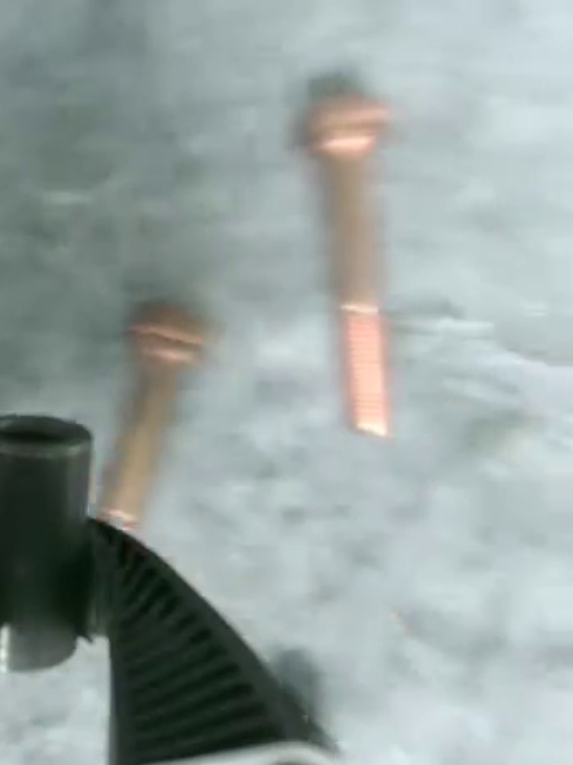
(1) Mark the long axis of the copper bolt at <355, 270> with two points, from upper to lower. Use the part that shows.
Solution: <339, 95> and <371, 436>
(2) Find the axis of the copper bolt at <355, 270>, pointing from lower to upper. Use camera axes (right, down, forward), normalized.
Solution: x=-0.10, y=-0.99, z=-0.08
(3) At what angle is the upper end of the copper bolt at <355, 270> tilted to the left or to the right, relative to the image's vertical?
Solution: 5 degrees to the left
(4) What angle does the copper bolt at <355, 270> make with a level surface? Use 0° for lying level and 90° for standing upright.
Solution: 0 degrees
